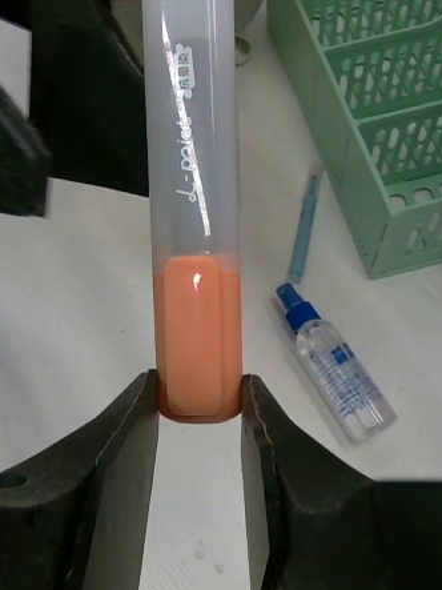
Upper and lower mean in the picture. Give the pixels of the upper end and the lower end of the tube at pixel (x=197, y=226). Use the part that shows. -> (x=188, y=0) and (x=205, y=423)
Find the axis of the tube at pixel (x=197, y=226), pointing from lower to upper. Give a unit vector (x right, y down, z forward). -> (-0.04, -1.00, 0.01)
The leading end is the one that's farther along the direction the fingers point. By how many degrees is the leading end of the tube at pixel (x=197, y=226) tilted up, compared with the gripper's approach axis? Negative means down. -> 42
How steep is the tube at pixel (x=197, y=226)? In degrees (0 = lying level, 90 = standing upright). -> 27°
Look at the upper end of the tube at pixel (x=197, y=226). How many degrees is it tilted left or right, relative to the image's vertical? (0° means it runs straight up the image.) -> left by 2°
